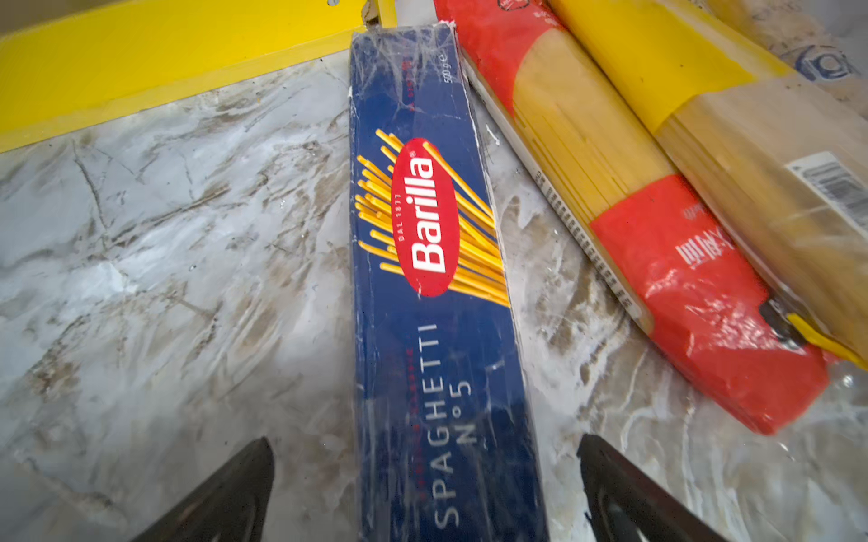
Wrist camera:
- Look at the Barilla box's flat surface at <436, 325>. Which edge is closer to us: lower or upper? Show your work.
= Normal (right, down, forward): x=-0.04, y=-0.37, z=-0.93
Result: lower
